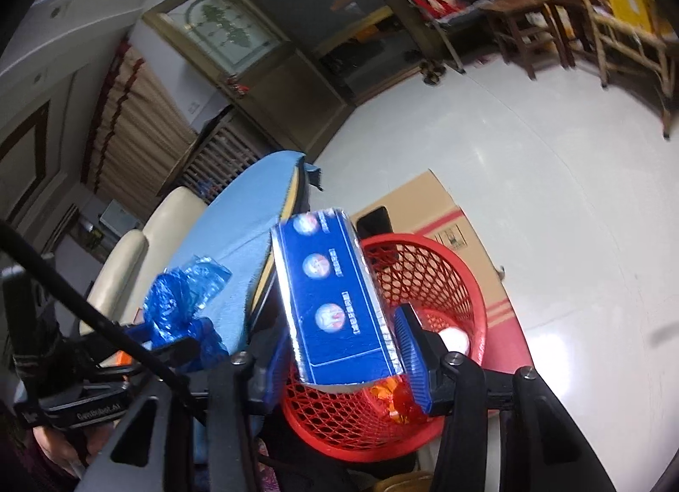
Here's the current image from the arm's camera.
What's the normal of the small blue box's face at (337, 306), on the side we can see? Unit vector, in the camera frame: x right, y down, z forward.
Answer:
[-0.02, -0.56, -0.83]
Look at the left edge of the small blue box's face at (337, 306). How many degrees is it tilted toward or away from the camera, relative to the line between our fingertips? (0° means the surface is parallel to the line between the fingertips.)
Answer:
1° away
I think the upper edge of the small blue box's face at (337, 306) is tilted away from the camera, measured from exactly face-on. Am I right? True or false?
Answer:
true
